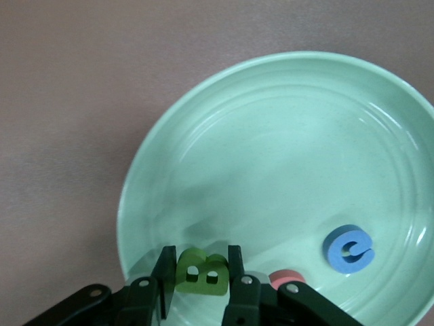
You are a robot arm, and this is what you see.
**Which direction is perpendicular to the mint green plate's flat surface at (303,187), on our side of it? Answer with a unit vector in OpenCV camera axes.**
[0.01, 0.20, -0.98]

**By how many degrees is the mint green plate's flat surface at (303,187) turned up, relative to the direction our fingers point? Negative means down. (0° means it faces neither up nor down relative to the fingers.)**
-5

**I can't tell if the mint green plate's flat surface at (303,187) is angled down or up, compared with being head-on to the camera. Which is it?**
down

